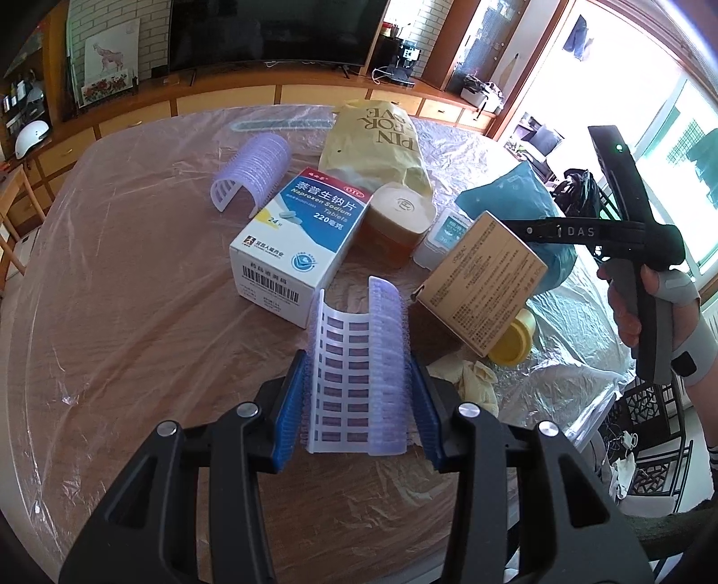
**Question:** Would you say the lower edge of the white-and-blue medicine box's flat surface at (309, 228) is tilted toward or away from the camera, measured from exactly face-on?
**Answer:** toward the camera

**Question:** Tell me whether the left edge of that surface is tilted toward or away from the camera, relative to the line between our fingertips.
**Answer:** toward the camera

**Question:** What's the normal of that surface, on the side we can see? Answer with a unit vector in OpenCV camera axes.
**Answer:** (0.28, -0.53, -0.80)

